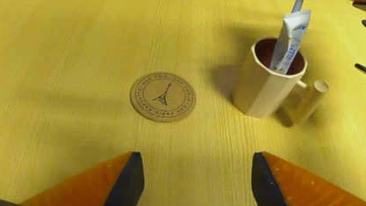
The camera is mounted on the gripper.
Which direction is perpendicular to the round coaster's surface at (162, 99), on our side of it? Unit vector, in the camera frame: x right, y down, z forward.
[0.16, -0.51, -0.84]
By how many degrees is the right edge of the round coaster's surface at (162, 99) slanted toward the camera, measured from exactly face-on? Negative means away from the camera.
-7
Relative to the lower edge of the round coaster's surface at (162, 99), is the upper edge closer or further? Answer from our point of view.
further
